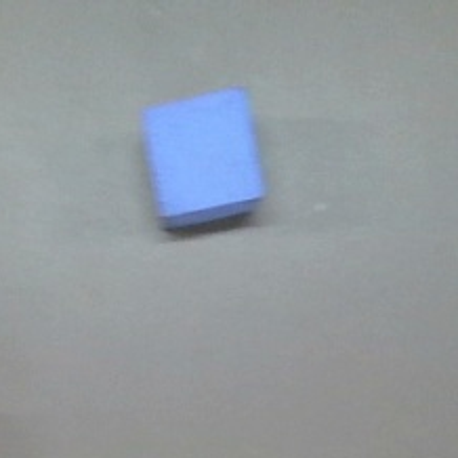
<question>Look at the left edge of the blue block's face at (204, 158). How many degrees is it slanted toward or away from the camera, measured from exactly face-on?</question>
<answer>away by 2°</answer>
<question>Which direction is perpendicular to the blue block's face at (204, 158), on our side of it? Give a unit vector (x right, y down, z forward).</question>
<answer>x=0.00, y=-0.03, z=-1.00</answer>
